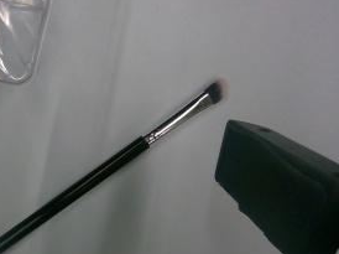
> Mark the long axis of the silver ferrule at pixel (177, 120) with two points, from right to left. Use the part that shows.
(210, 96) and (146, 141)
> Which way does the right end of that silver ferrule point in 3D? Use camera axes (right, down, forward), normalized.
x=0.77, y=-0.56, z=0.31
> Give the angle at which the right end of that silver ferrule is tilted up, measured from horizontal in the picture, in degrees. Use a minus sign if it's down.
35
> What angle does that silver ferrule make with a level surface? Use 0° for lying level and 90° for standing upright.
0 deg
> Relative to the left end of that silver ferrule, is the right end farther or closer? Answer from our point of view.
farther
